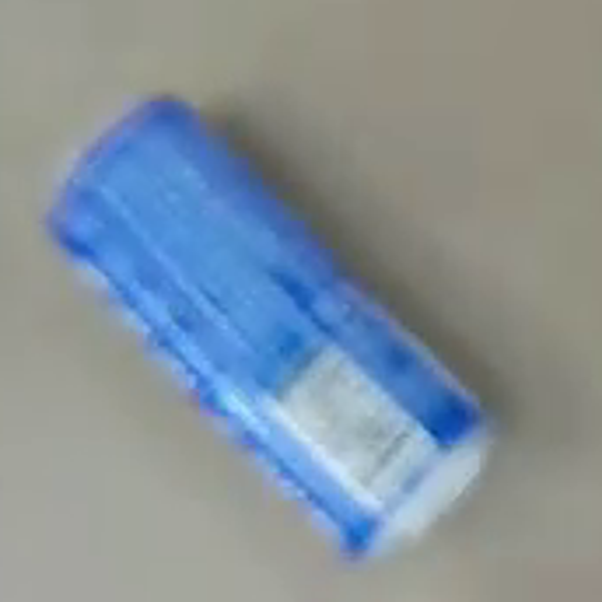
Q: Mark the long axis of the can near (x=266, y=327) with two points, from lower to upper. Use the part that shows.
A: (x=438, y=518) and (x=105, y=129)
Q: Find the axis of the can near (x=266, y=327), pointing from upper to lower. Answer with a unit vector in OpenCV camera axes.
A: (0.65, 0.71, -0.28)
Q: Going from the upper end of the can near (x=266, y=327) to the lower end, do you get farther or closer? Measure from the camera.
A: Closer
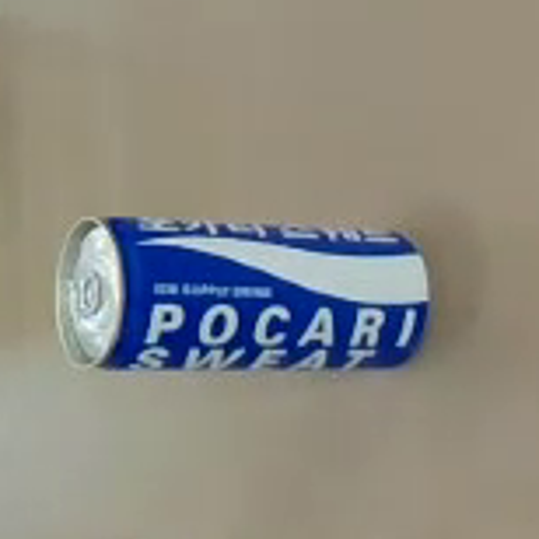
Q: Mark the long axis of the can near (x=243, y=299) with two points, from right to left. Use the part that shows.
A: (x=429, y=305) and (x=57, y=293)
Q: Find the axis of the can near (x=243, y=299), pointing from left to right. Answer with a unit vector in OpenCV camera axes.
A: (0.87, 0.04, 0.50)
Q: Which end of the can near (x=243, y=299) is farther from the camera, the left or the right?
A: The right end
